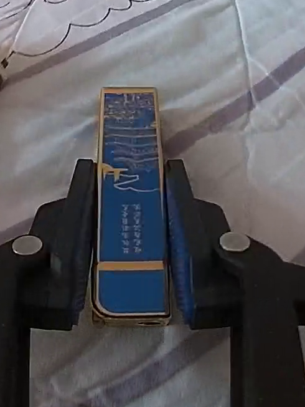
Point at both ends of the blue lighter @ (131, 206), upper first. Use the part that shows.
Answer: (130, 86) and (132, 324)
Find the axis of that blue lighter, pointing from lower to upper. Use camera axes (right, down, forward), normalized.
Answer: (-0.04, -0.87, 0.49)
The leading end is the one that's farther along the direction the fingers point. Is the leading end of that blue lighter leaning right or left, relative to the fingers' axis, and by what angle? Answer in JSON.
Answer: {"direction": "none", "degrees": 0}
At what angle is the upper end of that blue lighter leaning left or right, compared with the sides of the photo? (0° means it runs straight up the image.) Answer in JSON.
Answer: {"direction": "none", "degrees": 0}
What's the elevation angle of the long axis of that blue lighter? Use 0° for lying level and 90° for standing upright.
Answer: 3°
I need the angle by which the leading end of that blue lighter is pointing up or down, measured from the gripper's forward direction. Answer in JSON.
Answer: {"direction": "up", "degrees": 27}
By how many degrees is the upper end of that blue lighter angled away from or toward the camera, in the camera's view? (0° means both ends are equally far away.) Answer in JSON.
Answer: {"direction": "away", "degrees": 32}
